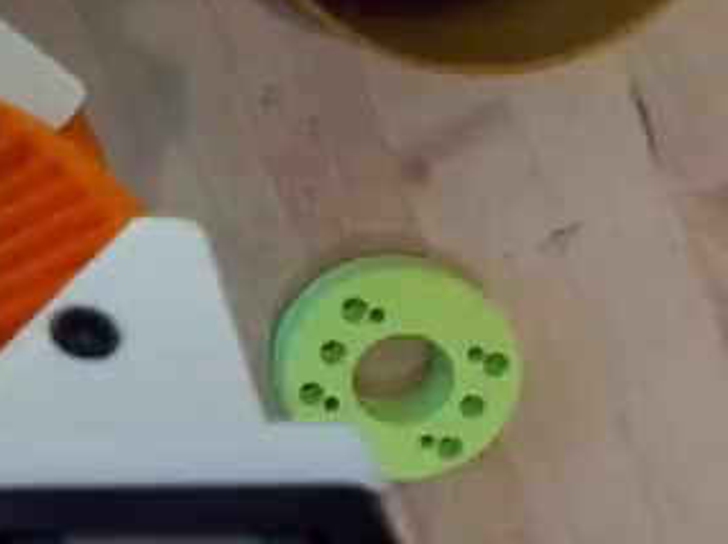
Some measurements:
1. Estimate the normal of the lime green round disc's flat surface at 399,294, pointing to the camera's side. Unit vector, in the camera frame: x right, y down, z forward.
[0.31, 0.35, -0.88]
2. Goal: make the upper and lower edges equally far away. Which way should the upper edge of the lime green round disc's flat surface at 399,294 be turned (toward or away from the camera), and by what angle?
Turn it 23 degrees away from the camera.
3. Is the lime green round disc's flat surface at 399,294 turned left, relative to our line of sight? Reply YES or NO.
NO
